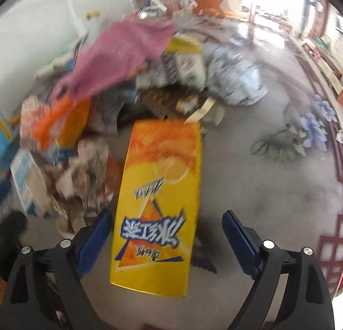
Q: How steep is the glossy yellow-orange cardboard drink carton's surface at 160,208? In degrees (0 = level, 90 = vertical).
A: 1°
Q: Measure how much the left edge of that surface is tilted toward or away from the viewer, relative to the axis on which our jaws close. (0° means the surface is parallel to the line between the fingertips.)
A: 8° away
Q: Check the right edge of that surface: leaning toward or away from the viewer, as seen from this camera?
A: Toward
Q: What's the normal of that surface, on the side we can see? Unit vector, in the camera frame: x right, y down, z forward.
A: x=-0.11, y=-0.40, z=-0.91
